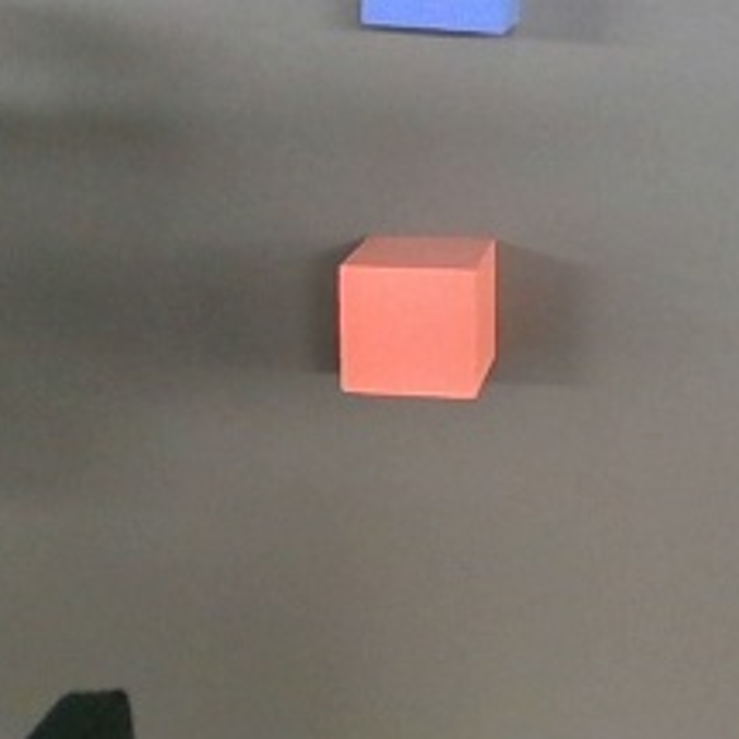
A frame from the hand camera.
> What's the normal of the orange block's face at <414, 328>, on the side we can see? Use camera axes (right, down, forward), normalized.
(-0.23, 0.37, -0.90)
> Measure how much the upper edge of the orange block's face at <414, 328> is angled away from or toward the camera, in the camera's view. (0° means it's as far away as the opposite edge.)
20° toward the camera.
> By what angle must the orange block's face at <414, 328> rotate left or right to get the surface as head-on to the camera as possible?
Turn it 12° right.
